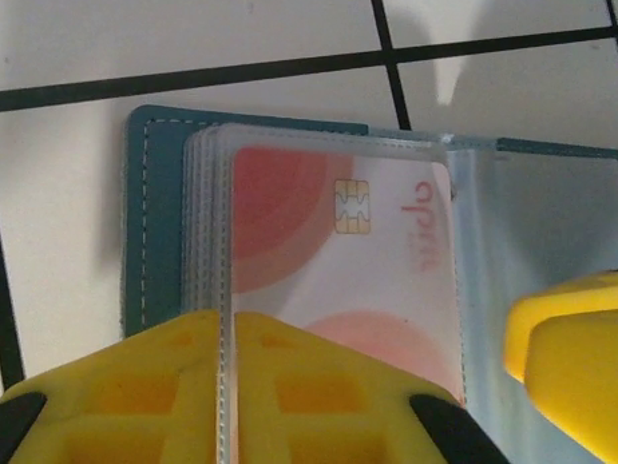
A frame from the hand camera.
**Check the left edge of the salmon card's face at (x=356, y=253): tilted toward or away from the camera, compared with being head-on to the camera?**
toward the camera

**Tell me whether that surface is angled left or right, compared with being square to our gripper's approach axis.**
right

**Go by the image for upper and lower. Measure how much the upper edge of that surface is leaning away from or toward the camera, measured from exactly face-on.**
3 degrees toward the camera

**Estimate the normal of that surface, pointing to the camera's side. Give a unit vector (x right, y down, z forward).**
x=0.52, y=0.01, z=-0.85

